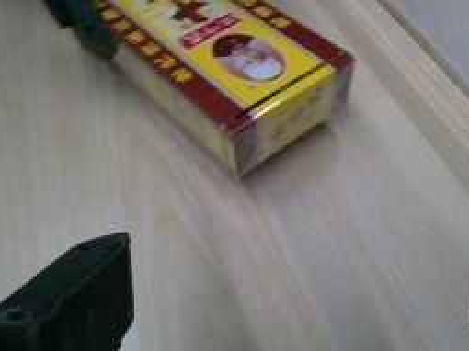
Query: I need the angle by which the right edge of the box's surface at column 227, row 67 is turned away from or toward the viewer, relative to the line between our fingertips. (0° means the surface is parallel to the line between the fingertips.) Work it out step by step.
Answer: Normal (right, down, forward): (-0.12, -0.57, -0.82)
Line between the fingertips: (1.00, 0.00, -0.07)
Result: Toward the viewer by 4 degrees
